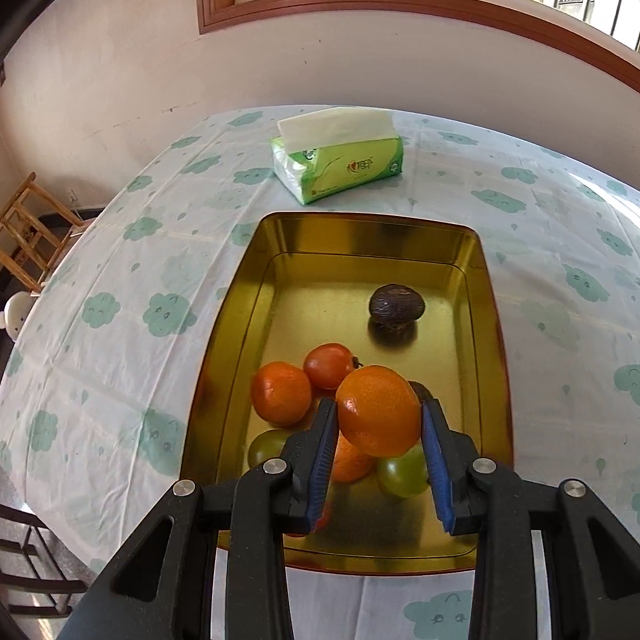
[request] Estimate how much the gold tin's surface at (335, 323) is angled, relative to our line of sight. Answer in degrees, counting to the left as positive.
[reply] 4
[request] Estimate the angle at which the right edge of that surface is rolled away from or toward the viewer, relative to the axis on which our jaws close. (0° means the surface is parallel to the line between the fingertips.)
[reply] away by 3 deg
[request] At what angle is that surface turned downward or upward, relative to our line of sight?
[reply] up by 31 deg
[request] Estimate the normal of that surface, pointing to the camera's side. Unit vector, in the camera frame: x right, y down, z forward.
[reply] [-0.10, -0.53, -0.84]
